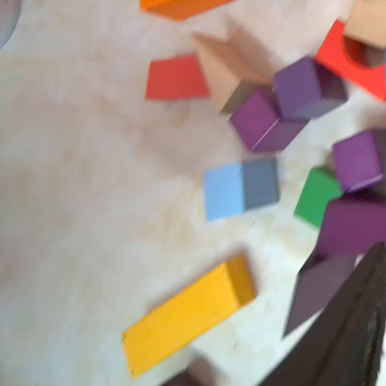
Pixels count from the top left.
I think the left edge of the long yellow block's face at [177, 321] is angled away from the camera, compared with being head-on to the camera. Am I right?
Yes.
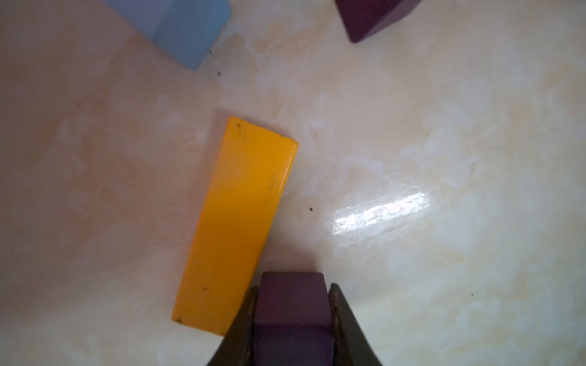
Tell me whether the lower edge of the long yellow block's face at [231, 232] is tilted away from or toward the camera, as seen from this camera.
Away from the camera.
